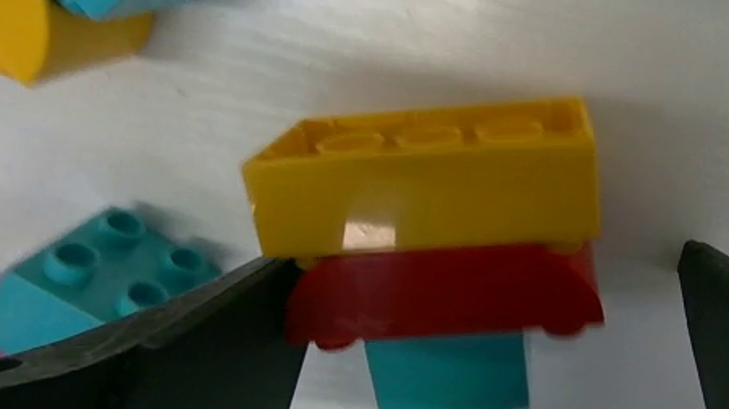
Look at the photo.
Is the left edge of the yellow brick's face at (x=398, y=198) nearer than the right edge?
No
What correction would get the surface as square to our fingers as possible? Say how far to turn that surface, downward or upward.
Turn it 30° down
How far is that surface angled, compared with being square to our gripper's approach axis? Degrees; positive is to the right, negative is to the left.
-3
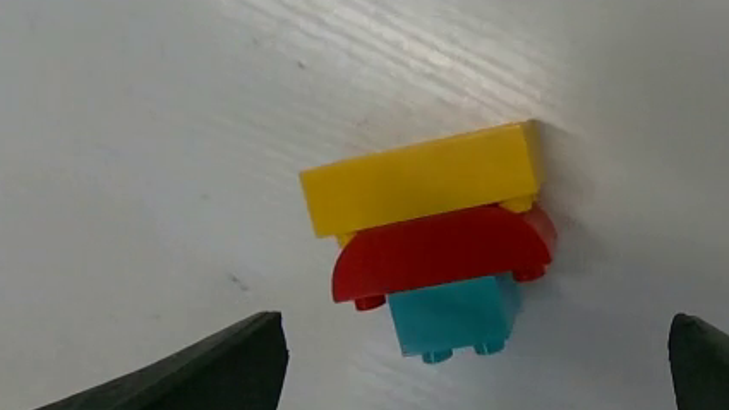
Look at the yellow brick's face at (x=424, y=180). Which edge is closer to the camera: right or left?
Right
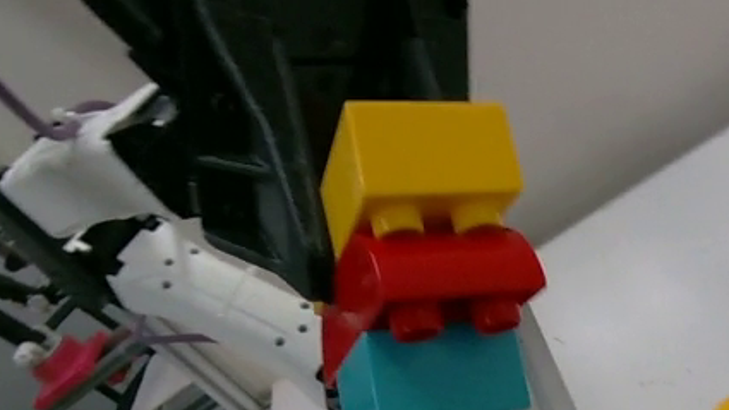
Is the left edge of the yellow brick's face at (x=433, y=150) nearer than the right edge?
Yes
